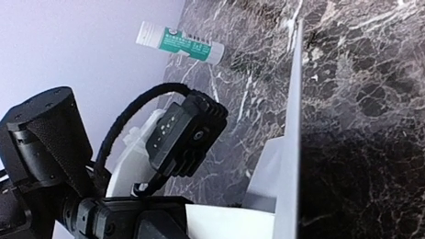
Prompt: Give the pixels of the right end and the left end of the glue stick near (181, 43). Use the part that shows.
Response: (222, 56) and (139, 31)

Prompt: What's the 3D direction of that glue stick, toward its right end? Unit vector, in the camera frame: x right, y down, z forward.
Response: (0.91, 0.25, 0.33)

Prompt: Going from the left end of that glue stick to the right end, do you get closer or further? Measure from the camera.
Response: further

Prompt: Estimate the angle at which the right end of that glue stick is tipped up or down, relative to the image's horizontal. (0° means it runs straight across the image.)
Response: 17° down

